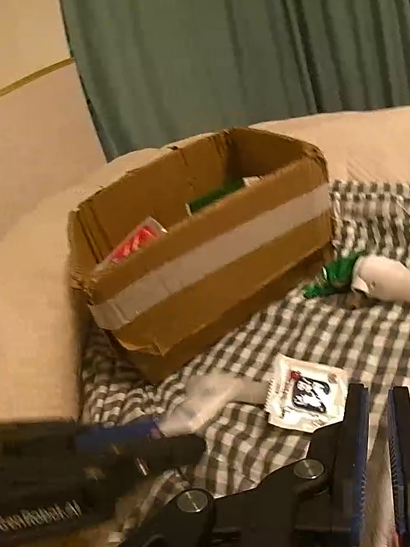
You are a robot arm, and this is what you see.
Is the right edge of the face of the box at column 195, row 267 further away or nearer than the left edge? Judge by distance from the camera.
Further away.
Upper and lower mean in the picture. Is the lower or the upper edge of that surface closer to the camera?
The upper edge.
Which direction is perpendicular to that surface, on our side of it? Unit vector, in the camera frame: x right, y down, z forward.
x=0.44, y=0.39, z=-0.81
